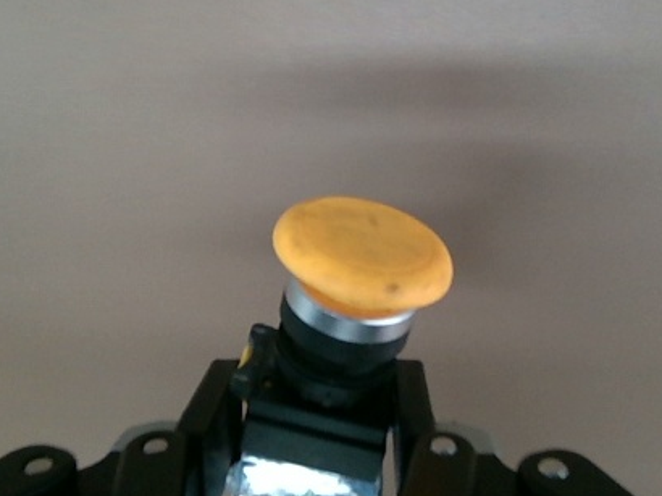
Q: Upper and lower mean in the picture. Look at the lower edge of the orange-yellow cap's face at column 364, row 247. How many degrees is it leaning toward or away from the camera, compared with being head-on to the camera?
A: 53 degrees toward the camera.
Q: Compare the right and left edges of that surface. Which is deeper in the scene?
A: The right edge.
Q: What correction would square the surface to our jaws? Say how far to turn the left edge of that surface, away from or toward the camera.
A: Turn it 10 degrees away from the camera.
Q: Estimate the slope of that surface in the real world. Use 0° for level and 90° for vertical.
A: 74 degrees.
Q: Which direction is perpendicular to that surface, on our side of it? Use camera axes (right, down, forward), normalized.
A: [0.14, -0.78, -0.60]
